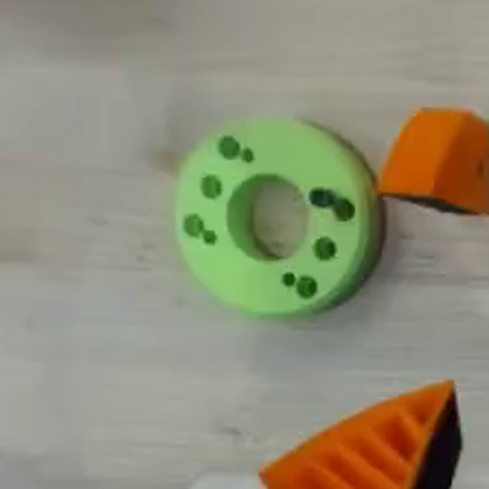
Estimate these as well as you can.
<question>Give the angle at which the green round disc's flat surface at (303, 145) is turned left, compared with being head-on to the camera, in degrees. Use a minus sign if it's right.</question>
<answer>25</answer>
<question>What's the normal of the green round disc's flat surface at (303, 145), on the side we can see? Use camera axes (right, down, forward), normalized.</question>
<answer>x=-0.48, y=-0.02, z=-0.88</answer>
